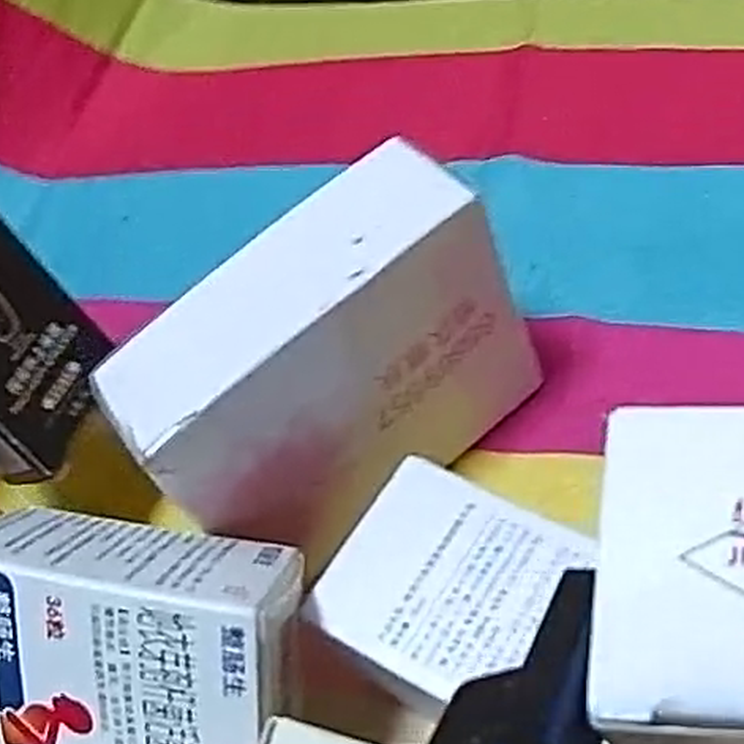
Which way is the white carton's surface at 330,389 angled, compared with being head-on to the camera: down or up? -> down
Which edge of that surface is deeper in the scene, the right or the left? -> right
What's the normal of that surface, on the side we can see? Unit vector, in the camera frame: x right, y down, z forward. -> [0.53, 0.49, -0.70]
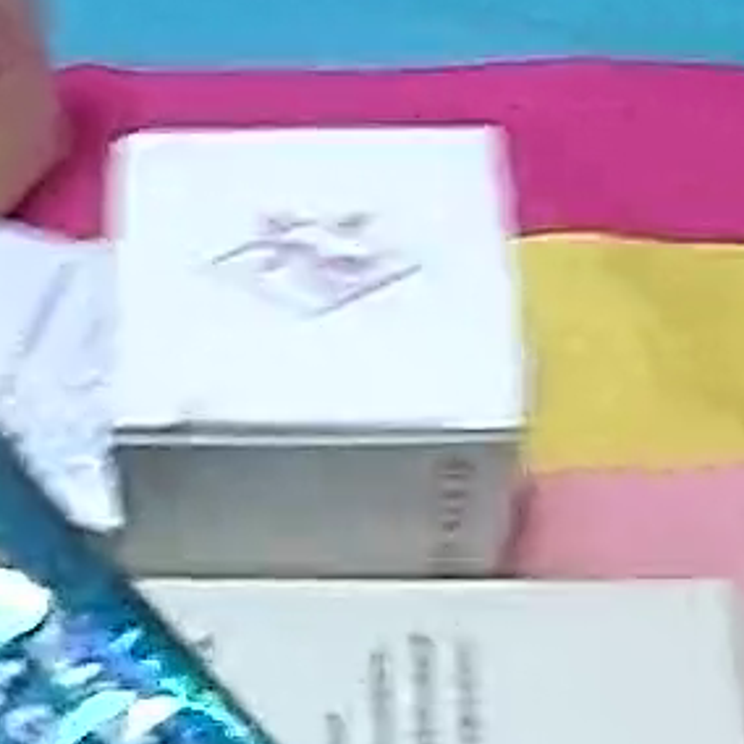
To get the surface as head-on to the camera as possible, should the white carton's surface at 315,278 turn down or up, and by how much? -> turn it 37° down
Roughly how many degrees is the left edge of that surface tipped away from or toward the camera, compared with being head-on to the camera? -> 1° toward
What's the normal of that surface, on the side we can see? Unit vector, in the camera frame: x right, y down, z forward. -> [0.04, -0.55, -0.83]
